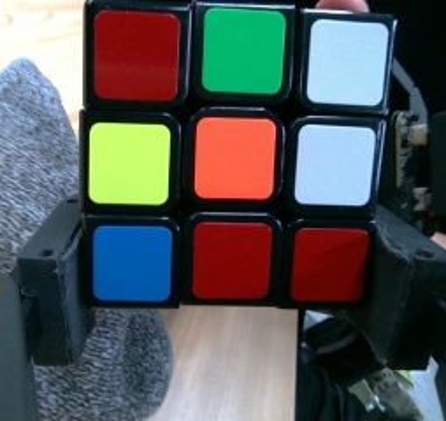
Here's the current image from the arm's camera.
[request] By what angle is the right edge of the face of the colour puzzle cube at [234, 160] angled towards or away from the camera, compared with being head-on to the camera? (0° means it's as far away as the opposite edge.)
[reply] Away from the camera by 10 degrees
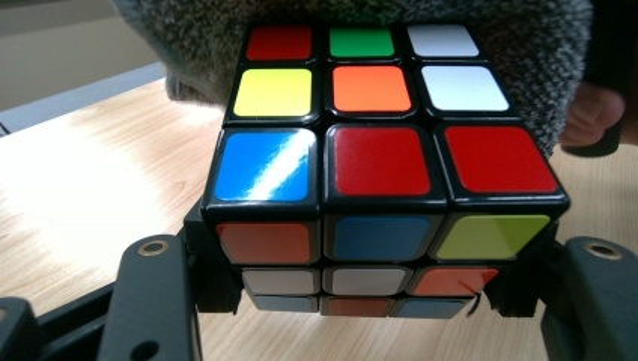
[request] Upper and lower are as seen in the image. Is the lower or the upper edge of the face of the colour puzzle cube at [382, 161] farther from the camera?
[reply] The upper edge
